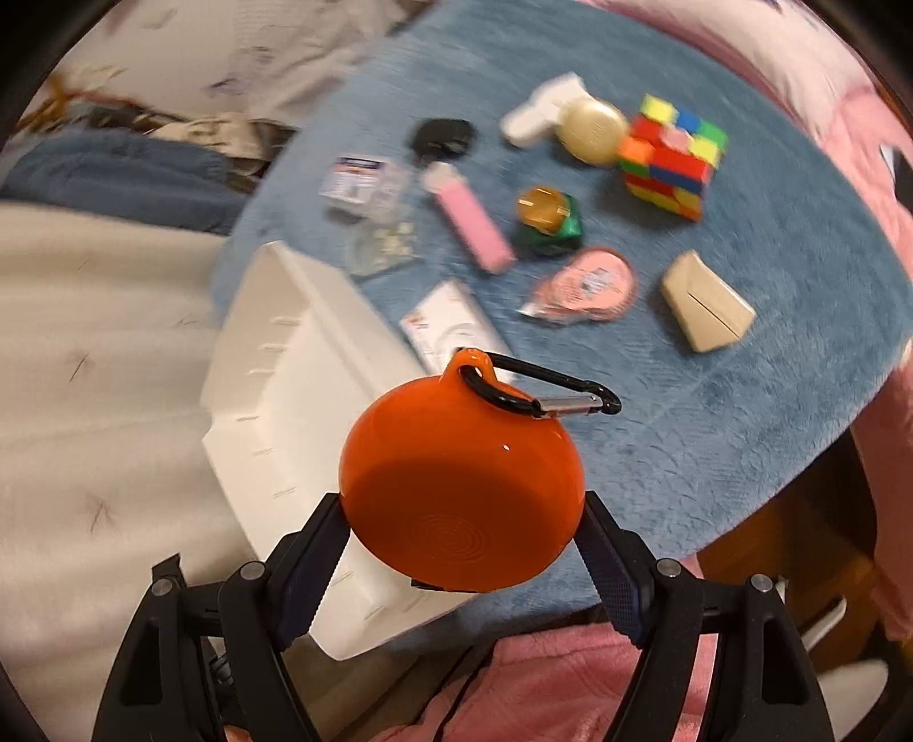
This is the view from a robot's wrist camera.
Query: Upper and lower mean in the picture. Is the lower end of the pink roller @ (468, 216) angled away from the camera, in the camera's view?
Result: no
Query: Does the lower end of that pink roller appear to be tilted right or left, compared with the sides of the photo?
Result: right
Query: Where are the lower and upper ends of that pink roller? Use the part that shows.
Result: (503, 271) and (431, 163)
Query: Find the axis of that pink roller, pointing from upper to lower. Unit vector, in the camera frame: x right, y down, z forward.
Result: (0.45, 0.88, -0.17)
